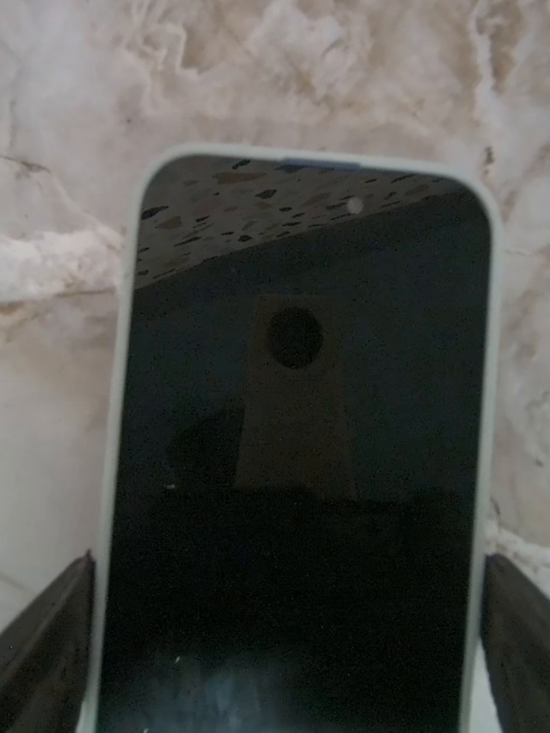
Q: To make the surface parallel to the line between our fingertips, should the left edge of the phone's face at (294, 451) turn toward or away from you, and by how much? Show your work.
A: Normal (right, down, forward): x=-0.01, y=0.04, z=-1.00
Line between the fingertips: x=1.00, y=0.00, z=-0.03
Result: Turn it 1° away from me.
